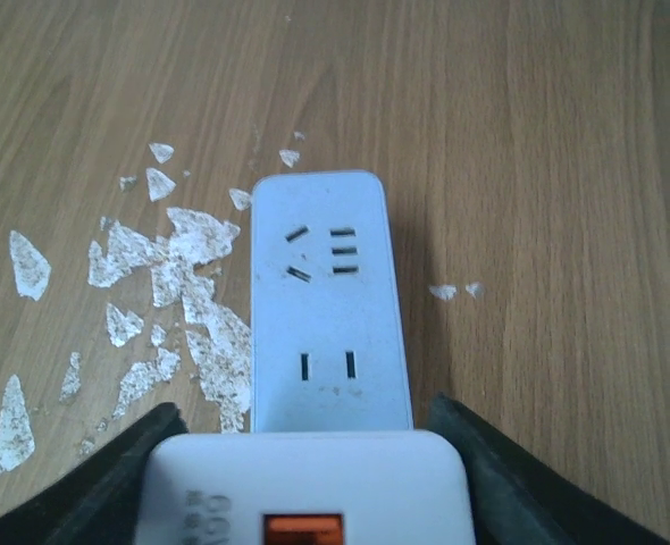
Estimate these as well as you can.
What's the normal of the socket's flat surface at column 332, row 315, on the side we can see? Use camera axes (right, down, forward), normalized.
[-0.06, -0.37, -0.93]
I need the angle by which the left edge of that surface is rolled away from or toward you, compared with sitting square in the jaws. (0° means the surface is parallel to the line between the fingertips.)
away by 6°
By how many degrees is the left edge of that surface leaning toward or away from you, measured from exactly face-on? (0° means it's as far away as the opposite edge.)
away by 4°
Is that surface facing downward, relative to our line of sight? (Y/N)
N
